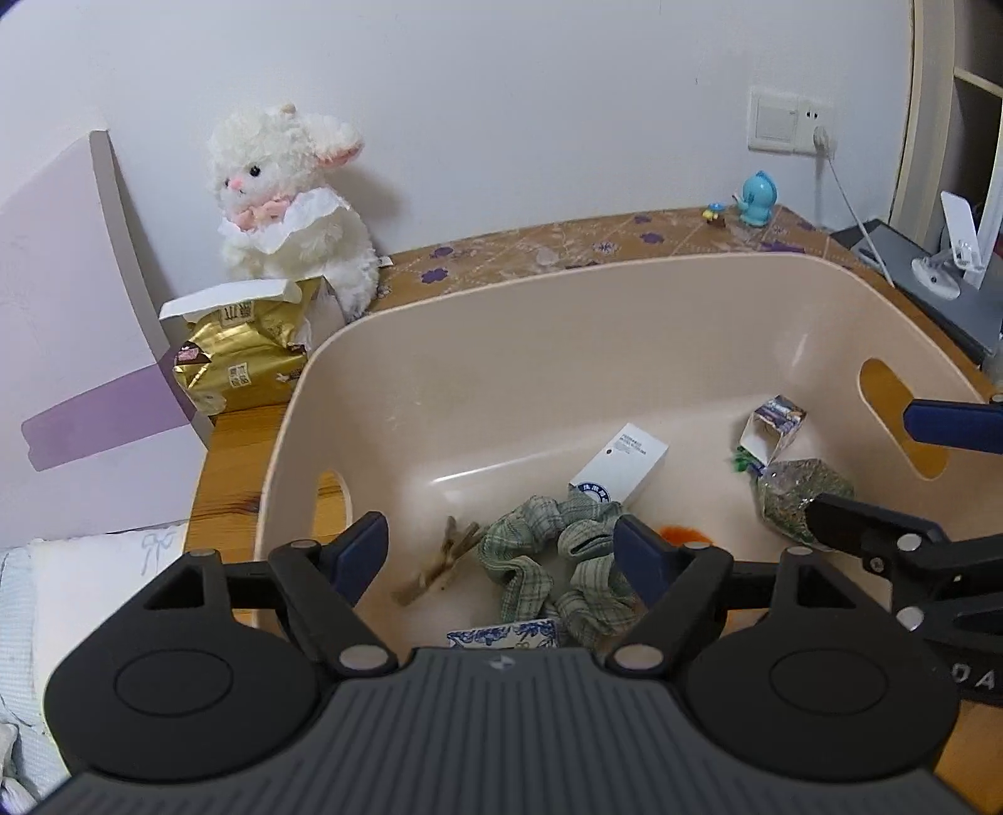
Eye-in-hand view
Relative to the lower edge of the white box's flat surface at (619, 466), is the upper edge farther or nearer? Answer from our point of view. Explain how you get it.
Normal (right, down, forward): (-0.05, -0.67, -0.74)
Result: Farther

